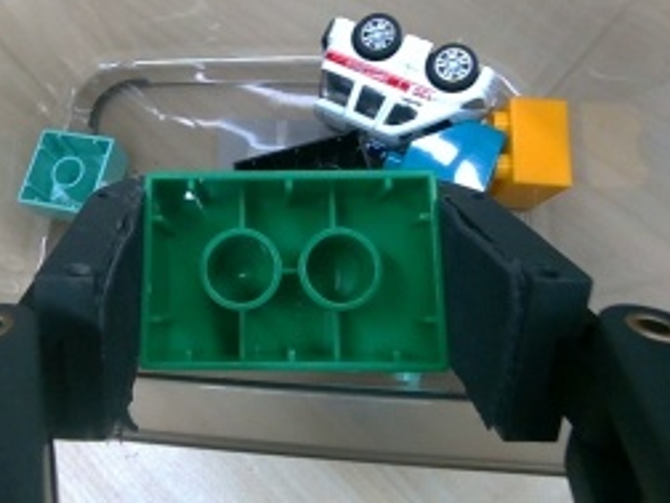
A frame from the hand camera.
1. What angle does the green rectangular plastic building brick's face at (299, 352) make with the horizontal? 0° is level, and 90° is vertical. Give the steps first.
Normal (right, down, forward): x=0.06, y=-0.08, z=-1.00
Up: x=0.04, y=-0.22, z=-0.97
Result: 9°
